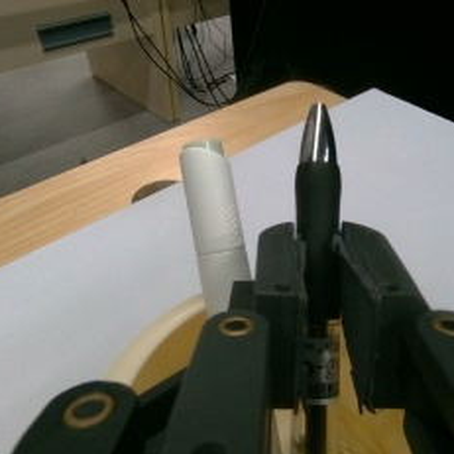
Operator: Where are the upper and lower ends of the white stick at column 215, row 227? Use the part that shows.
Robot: column 202, row 140 and column 229, row 312
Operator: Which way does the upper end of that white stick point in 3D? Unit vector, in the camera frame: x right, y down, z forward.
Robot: [-0.15, -0.96, 0.23]
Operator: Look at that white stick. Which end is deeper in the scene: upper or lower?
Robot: upper
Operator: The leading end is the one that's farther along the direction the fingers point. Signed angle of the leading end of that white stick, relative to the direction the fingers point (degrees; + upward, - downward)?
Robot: 61
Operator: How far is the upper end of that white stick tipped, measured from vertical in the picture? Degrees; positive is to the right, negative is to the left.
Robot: -9
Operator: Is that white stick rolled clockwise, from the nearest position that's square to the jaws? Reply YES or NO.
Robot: NO
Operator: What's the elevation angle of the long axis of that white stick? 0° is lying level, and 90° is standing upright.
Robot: 35 deg
